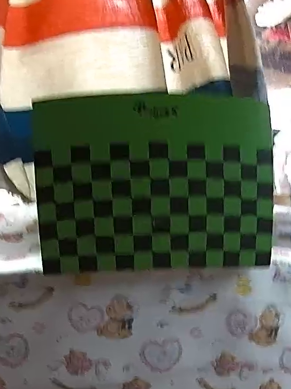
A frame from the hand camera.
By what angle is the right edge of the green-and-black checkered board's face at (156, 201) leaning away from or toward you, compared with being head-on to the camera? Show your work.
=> Normal (right, down, forward): x=0.09, y=0.01, z=-1.00
Result: away by 7 degrees
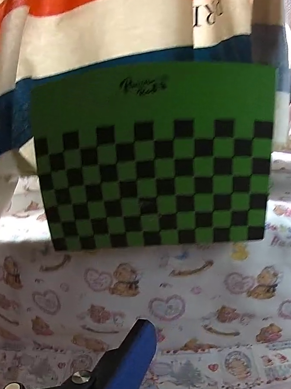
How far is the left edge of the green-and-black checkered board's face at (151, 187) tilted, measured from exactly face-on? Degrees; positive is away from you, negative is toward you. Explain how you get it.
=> Normal (right, down, forward): x=-0.14, y=0.31, z=-0.94
Result: 7
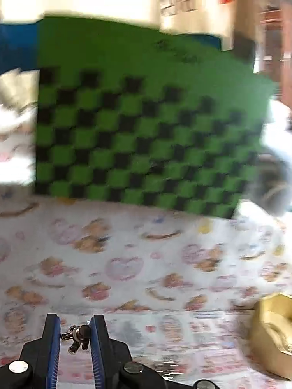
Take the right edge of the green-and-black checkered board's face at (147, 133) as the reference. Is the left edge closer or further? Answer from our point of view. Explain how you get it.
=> Normal (right, down, forward): x=0.24, y=0.43, z=-0.87
Result: closer
